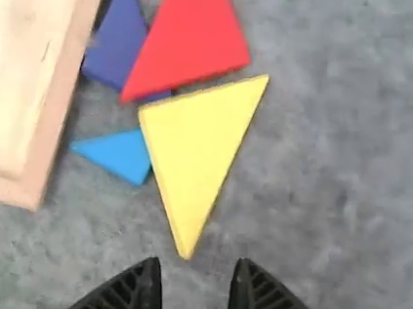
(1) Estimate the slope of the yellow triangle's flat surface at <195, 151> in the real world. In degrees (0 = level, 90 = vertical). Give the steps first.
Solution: Normal (right, down, forward): (0.34, -0.11, -0.94)
Up: (0.26, -0.14, -0.95)
Result: 5 deg
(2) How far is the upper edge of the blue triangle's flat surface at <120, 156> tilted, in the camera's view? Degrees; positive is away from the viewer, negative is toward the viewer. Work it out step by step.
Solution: Normal (right, down, forward): (0.30, -0.11, -0.95)
Result: 6
